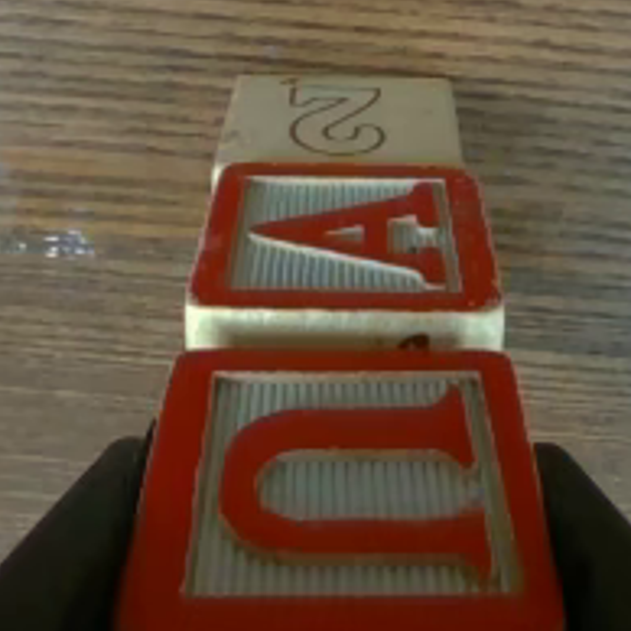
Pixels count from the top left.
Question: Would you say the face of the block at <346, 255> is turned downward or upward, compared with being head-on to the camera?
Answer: up

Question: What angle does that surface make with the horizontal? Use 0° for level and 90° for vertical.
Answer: 89°

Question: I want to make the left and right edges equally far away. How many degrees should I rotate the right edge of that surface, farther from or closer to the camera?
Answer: turn it 2° farther from the camera

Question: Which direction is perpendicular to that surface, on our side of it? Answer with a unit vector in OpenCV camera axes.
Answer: x=-0.03, y=-0.82, z=-0.57

